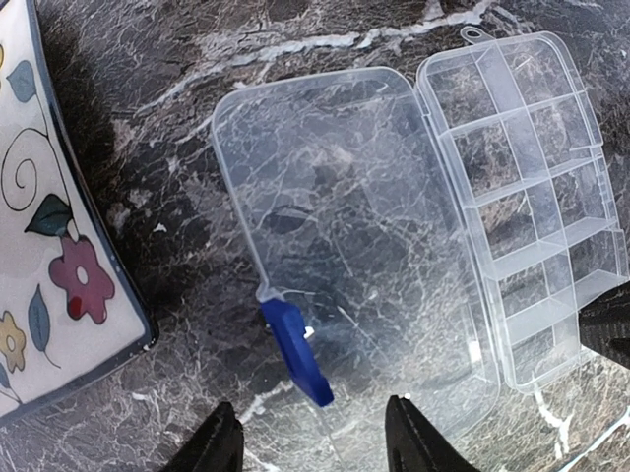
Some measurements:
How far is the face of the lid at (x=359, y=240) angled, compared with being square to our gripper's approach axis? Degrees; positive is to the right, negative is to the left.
-4
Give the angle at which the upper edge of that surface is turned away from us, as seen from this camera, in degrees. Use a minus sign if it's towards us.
-6
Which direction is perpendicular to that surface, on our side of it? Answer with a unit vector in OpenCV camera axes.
[-0.06, 0.08, -0.99]
